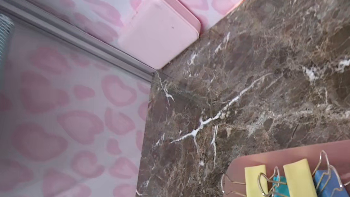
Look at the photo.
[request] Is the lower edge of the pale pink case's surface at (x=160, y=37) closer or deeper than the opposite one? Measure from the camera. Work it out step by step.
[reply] Normal (right, down, forward): [-0.24, 0.87, -0.43]
Result: deeper
